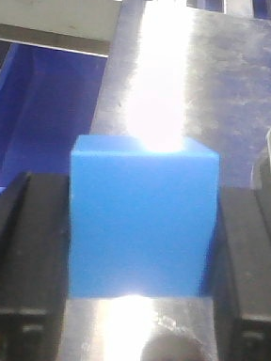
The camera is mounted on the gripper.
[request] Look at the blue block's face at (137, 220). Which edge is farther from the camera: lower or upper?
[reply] Lower.
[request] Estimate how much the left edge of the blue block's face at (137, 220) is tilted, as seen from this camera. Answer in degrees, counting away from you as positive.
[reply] -4
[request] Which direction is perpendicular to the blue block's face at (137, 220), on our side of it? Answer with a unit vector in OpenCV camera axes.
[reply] (0.05, 0.46, -0.88)
